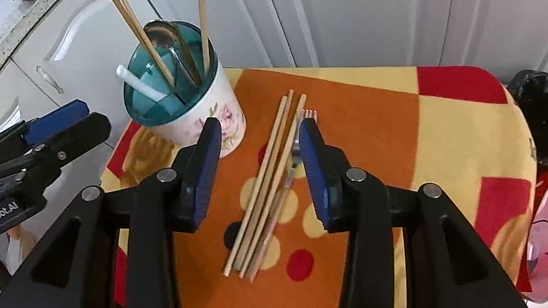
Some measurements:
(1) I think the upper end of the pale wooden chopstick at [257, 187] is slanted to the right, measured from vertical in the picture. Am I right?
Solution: Yes.
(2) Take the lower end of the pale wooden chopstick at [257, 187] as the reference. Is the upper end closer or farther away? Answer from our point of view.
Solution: Farther away.
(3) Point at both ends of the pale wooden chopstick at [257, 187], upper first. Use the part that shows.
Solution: [285, 95] and [225, 276]
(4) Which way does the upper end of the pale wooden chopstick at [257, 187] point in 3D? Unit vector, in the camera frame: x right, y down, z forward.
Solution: x=0.27, y=-0.91, z=0.32
